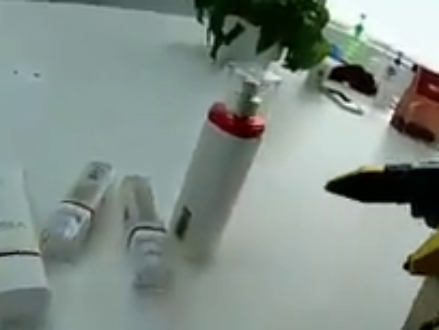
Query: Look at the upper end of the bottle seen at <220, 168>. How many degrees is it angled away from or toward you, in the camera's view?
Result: Toward by 22°.
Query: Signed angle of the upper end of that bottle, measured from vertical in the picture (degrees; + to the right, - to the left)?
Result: 21
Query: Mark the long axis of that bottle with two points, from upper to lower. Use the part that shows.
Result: <252, 80> and <185, 256>
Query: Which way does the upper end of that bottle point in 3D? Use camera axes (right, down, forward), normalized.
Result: x=0.34, y=-0.88, z=-0.35
